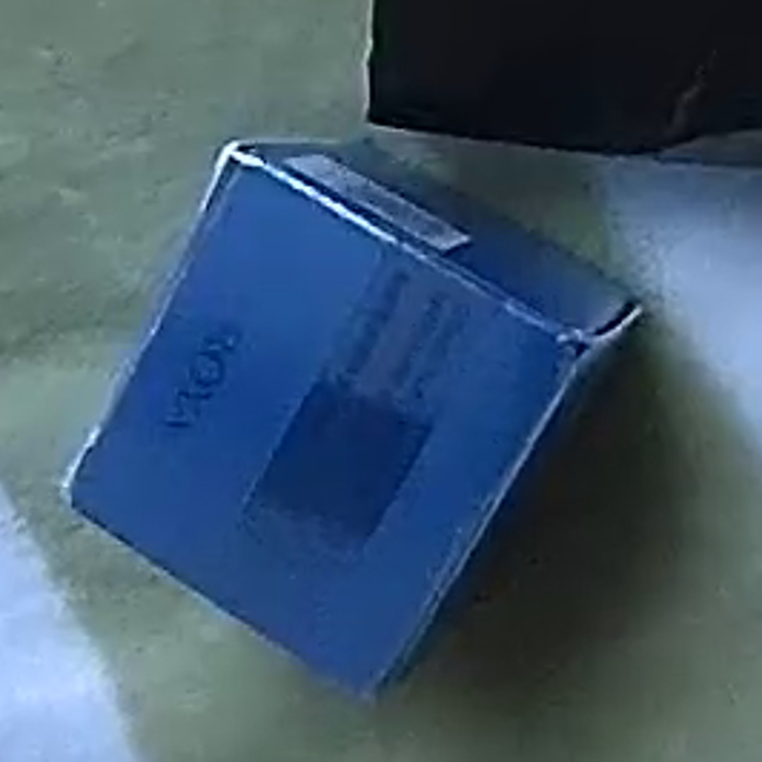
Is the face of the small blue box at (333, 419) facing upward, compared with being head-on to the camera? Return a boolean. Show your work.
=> Normal (right, down, forward): [-0.15, 0.23, -0.96]
Result: false
